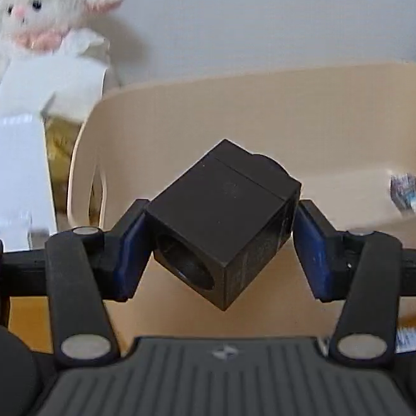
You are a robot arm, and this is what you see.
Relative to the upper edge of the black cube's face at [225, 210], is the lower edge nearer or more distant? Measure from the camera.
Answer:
nearer
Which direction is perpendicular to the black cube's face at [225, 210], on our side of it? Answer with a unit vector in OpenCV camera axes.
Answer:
[0.03, -0.51, -0.86]
